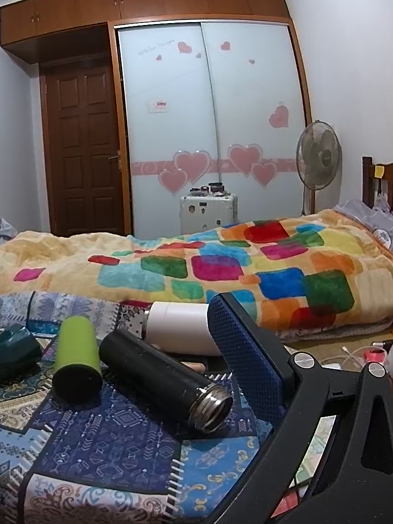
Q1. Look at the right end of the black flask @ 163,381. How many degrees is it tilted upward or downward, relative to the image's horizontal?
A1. Downward by 36 degrees.

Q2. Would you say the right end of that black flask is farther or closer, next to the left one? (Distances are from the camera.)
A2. Closer.

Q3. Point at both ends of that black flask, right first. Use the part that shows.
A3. 223,422 and 105,336

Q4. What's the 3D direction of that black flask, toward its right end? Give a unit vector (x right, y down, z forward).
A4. x=0.76, y=0.23, z=-0.61

